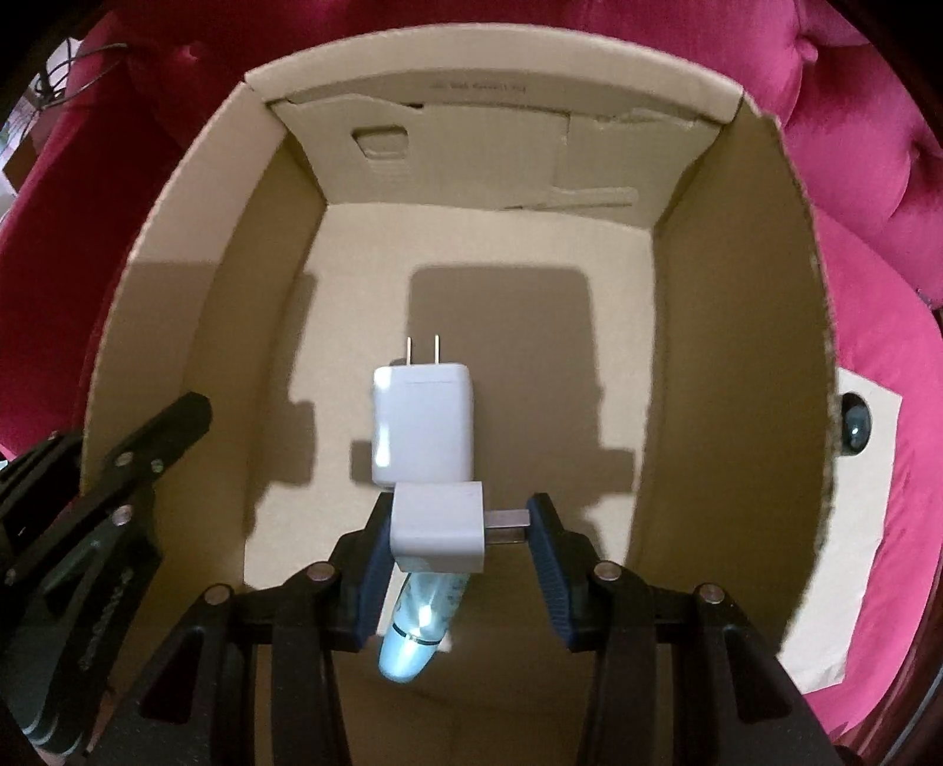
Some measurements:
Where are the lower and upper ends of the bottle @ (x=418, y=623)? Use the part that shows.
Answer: (x=392, y=680) and (x=444, y=564)
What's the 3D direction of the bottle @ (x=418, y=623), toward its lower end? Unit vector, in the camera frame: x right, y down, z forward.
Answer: [-0.36, 0.92, -0.17]
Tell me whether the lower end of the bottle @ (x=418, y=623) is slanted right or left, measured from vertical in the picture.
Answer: left
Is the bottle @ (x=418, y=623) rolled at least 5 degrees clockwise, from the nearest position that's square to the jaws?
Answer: yep
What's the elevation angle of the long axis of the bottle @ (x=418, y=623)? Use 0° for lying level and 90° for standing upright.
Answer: 0 degrees
